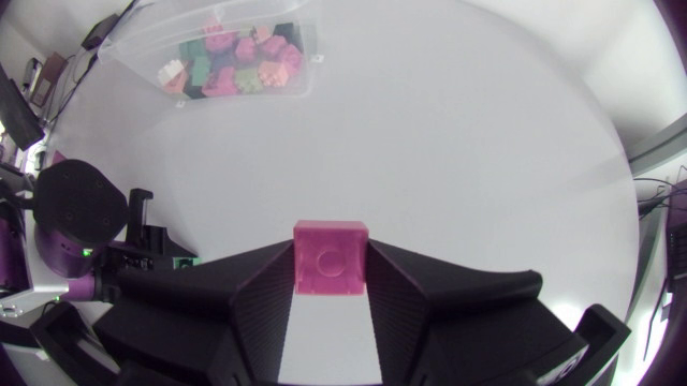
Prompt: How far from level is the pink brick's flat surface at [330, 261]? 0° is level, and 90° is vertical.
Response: 14°

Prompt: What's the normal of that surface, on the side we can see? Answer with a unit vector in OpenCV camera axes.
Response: x=0.02, y=0.04, z=-1.00

